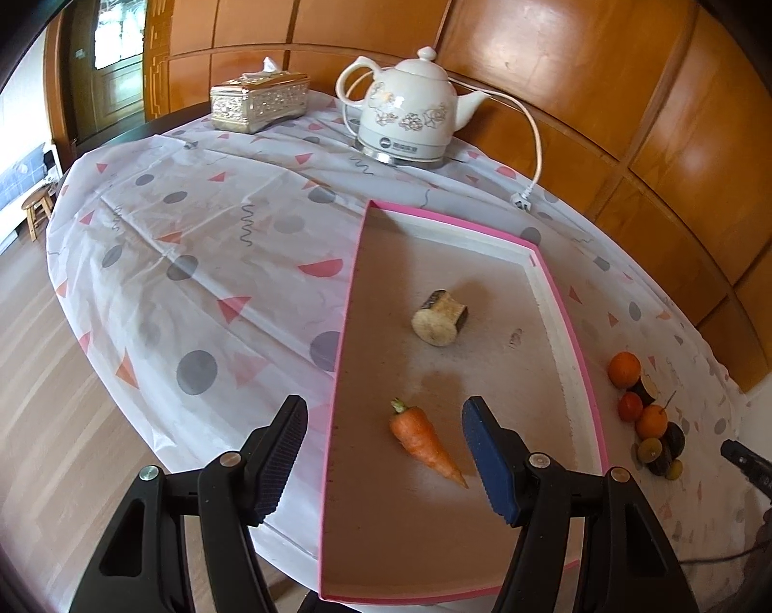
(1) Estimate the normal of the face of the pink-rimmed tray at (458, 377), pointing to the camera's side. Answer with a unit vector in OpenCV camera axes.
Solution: (0.22, -0.62, -0.75)
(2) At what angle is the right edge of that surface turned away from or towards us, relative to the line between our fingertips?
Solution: 12° away.
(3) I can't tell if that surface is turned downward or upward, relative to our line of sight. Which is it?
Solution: Up.
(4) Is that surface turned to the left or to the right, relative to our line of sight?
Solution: Right.
